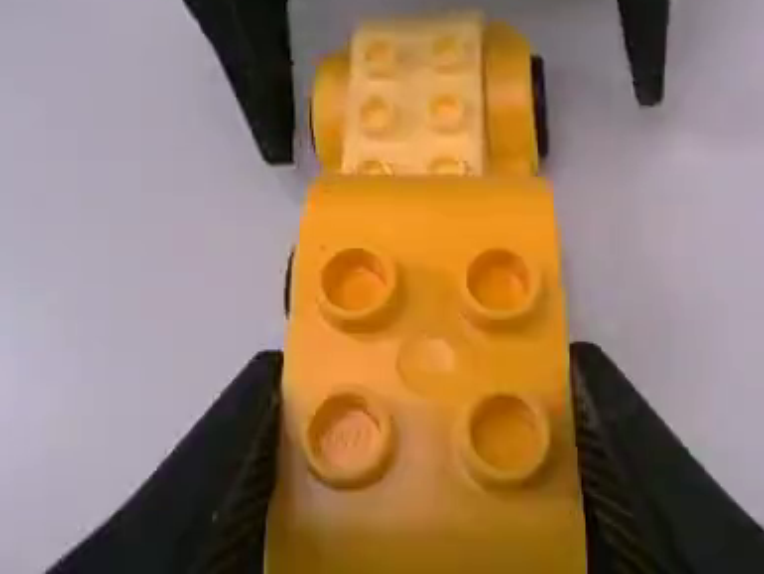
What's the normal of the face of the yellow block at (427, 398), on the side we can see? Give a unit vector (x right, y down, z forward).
x=-0.08, y=-0.38, z=-0.92
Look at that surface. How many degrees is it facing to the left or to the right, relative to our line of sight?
2° left
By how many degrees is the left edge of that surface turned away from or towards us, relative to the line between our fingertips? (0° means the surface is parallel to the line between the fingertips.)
1° away
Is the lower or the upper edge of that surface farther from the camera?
upper
